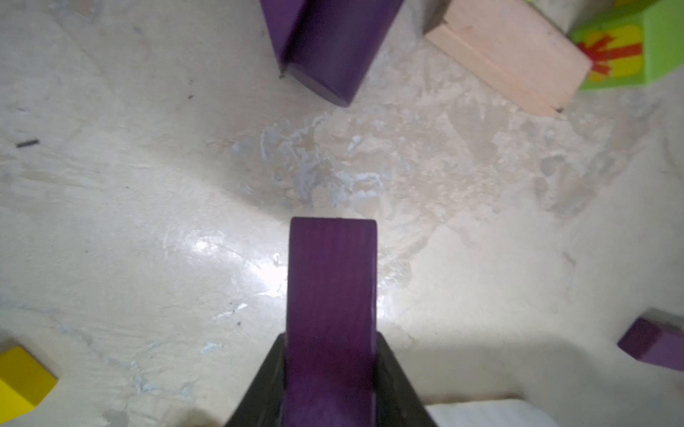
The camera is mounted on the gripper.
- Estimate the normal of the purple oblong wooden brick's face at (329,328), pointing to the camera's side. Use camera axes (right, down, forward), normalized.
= [0.02, -0.07, -1.00]
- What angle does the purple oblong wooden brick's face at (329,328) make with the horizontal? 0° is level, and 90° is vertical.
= 25 degrees
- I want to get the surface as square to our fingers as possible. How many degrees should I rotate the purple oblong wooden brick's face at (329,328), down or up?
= turn it down by 32 degrees
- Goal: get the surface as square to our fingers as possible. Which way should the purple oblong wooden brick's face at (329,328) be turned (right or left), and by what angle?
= turn it right by 2 degrees
